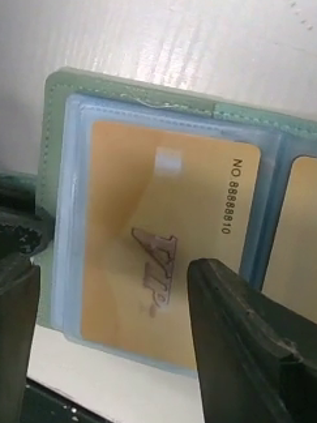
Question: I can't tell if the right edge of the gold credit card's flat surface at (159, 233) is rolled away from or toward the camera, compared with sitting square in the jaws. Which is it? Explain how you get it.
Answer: Normal (right, down, forward): x=-0.30, y=0.36, z=-0.88
Line between the fingertips: x=1.00, y=0.01, z=0.06
Result: toward

